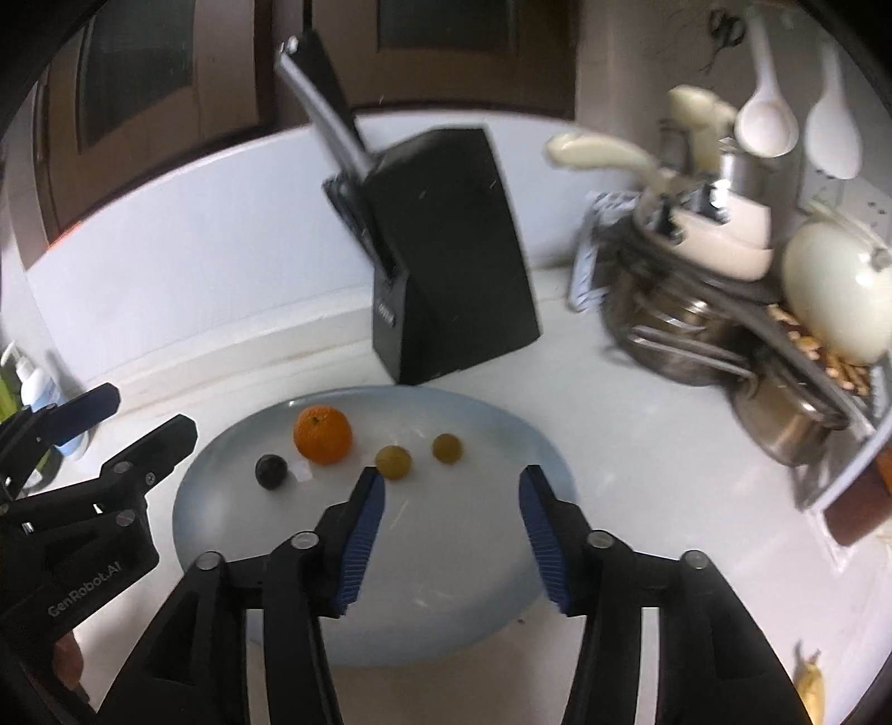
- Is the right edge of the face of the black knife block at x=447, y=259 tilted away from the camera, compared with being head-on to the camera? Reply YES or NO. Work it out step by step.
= Normal (right, down, forward): x=0.44, y=0.57, z=-0.69
Result: YES
